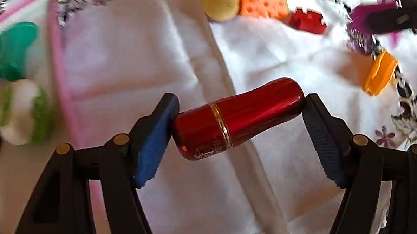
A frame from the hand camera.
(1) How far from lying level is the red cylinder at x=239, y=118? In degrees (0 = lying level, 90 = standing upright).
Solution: 2°
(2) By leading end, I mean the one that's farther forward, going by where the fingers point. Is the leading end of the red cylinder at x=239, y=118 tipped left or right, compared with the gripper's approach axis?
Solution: right
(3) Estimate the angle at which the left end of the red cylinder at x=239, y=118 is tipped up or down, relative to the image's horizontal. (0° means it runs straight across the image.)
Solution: down by 22°
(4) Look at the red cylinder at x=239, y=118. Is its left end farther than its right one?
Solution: no
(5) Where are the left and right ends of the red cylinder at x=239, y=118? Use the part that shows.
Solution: x=175, y=142 and x=301, y=90
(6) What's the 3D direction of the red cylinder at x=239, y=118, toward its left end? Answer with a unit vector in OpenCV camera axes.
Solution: x=-0.93, y=0.35, z=-0.14
